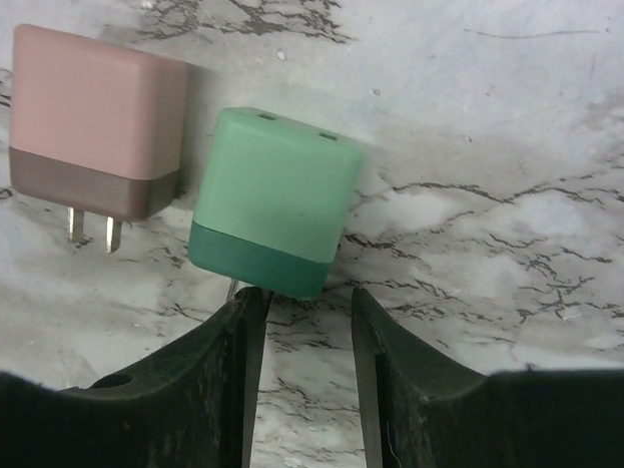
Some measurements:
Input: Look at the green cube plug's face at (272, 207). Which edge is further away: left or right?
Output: Left
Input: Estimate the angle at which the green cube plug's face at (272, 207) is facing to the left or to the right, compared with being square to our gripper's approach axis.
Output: 5 degrees left
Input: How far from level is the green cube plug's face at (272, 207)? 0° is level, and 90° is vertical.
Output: 4 degrees
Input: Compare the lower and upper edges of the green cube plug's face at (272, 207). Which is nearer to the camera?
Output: Upper
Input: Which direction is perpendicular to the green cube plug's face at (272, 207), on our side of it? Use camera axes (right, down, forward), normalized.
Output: (-0.09, 0.25, -0.96)
